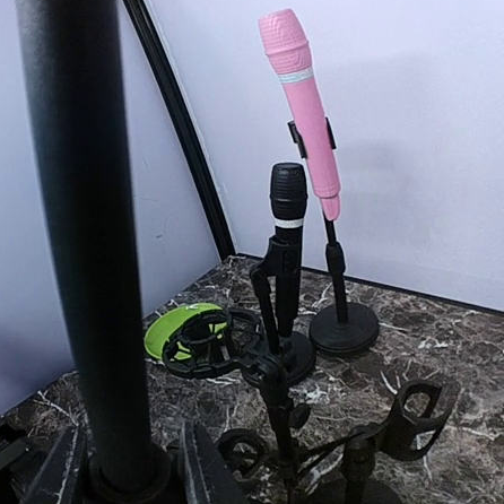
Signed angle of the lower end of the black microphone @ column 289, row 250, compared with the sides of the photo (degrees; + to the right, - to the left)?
-1

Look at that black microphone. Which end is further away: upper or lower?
The lower end

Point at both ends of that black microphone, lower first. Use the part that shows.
column 286, row 337 and column 288, row 163

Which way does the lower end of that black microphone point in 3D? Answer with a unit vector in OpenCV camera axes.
[0.03, 0.90, 0.42]

